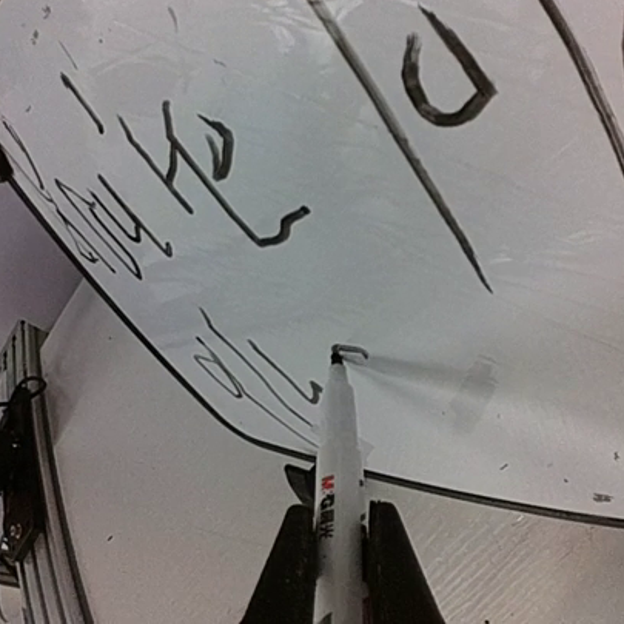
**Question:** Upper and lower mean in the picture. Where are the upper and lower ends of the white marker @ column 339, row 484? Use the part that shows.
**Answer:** column 339, row 345 and column 339, row 623

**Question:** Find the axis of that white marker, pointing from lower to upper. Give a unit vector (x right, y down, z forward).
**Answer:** x=0.05, y=-0.45, z=0.89

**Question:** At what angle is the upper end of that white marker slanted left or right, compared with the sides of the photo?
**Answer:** 0°

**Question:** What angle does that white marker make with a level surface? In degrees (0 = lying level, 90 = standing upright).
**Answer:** 26°

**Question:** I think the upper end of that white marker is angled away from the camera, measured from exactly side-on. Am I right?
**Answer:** yes

